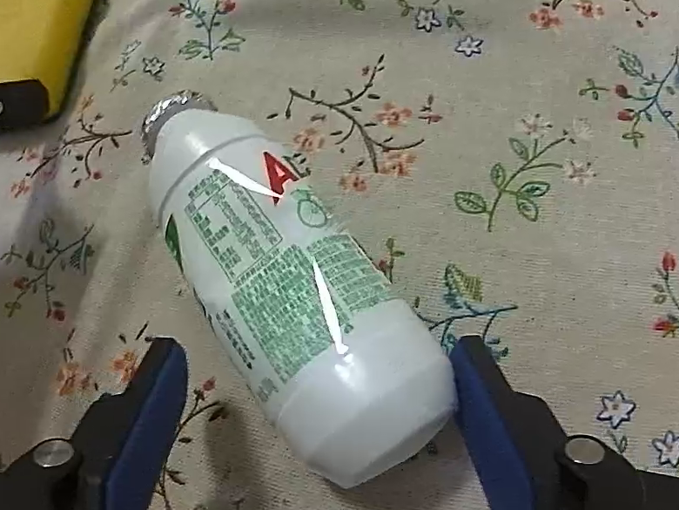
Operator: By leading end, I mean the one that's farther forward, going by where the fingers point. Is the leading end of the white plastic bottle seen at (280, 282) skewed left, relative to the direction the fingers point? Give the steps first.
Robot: Ends: upper (163, 99); lower (403, 461)
Axis, lower to upper (right, down, forward): [-0.55, -0.73, 0.41]
Fingers: [-0.04, -0.33, 0.94]
Result: Yes
